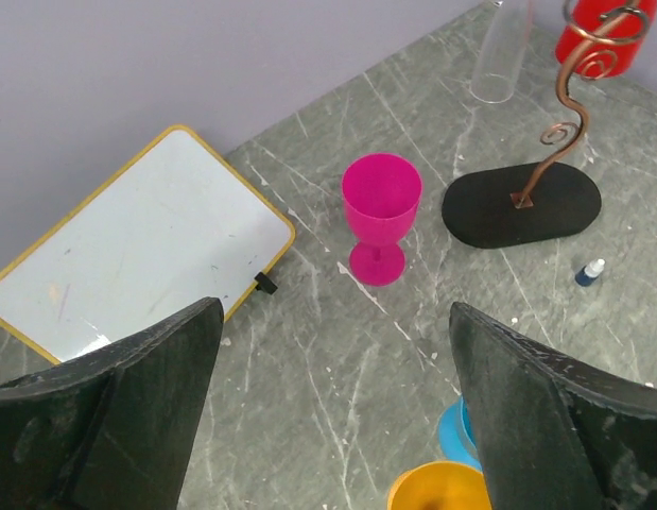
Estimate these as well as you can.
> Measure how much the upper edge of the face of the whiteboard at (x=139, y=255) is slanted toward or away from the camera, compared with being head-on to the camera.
8 deg away.
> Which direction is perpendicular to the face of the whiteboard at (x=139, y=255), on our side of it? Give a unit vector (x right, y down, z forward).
(0.38, -0.14, -0.91)
